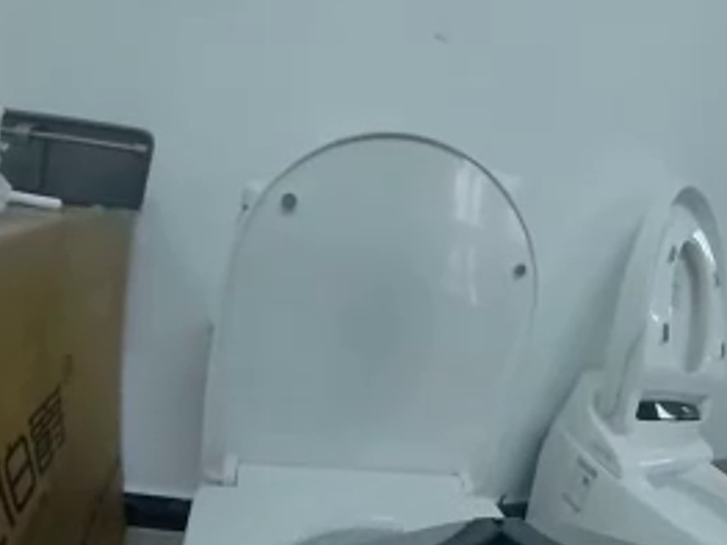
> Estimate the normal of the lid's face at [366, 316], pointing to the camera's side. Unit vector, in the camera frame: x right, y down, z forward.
(0.18, 0.14, -0.97)
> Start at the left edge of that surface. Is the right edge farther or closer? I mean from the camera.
farther
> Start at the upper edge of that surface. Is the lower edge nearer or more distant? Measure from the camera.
more distant
